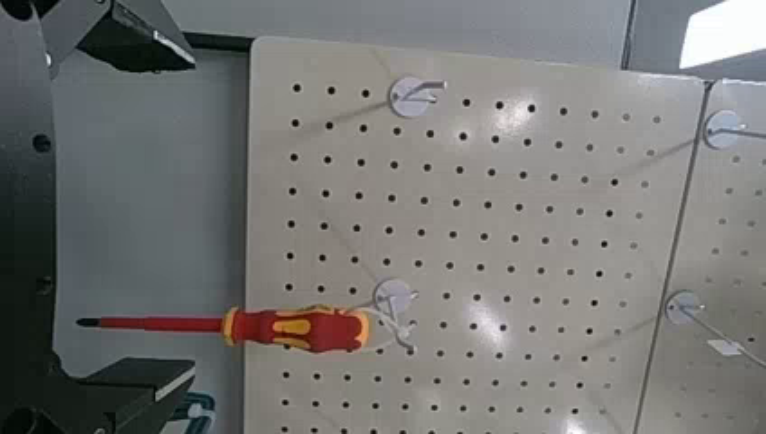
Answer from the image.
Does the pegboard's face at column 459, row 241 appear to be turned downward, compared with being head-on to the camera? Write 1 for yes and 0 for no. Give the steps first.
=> Normal (right, down, forward): [0.05, 0.16, -0.99]
Result: 1
